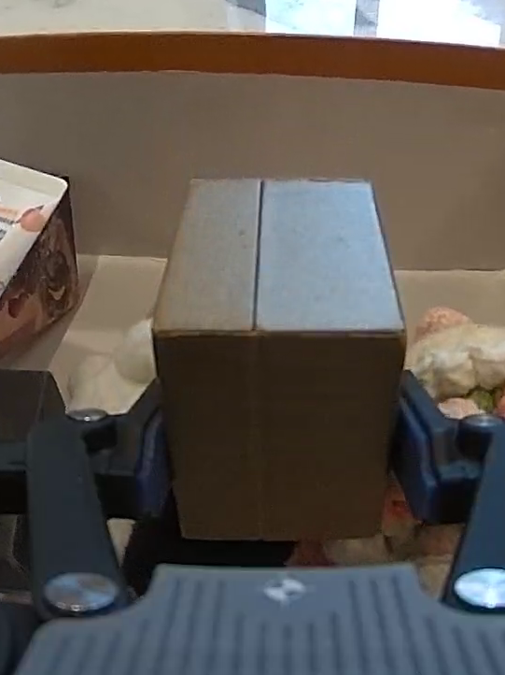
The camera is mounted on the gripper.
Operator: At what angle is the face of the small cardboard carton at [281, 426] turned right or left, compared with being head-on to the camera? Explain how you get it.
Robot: Normal (right, down, forward): x=-0.04, y=0.57, z=-0.82
Result: 0°.
